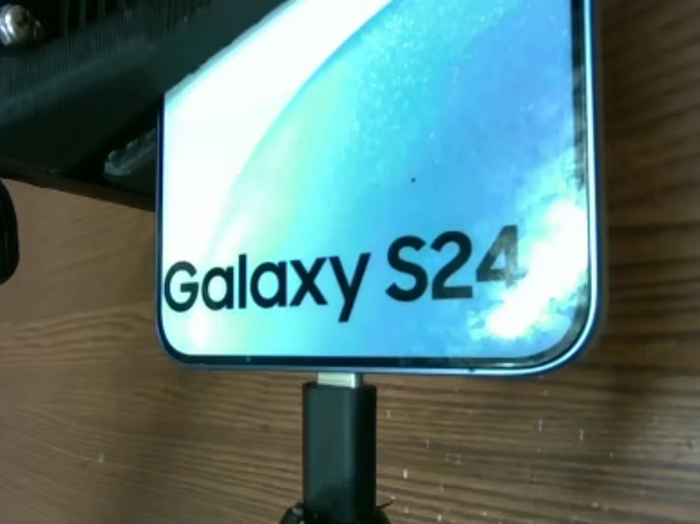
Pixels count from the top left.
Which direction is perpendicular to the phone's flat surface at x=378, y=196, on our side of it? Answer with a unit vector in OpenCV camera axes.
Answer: x=-0.49, y=-0.13, z=-0.86
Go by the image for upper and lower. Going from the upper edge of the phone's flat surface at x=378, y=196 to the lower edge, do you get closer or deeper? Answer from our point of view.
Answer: Closer.
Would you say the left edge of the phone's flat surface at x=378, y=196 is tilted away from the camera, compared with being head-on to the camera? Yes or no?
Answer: Yes.
